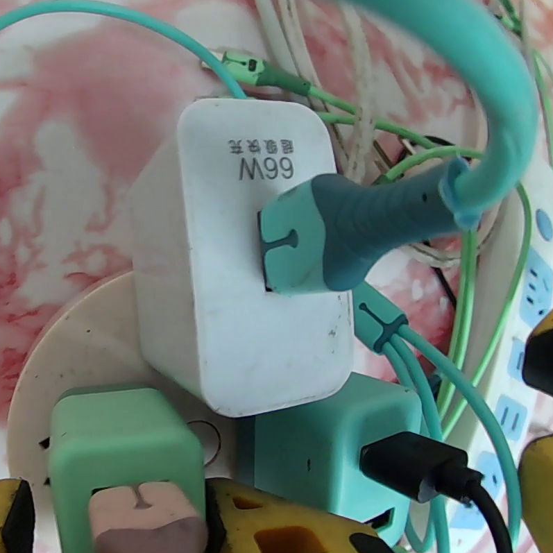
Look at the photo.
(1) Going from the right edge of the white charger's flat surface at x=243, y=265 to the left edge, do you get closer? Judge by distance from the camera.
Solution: Yes
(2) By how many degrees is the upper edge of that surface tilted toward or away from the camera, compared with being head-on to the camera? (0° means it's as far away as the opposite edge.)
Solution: 3° away
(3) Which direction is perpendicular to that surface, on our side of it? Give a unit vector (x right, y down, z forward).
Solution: (0.43, -0.03, -0.90)
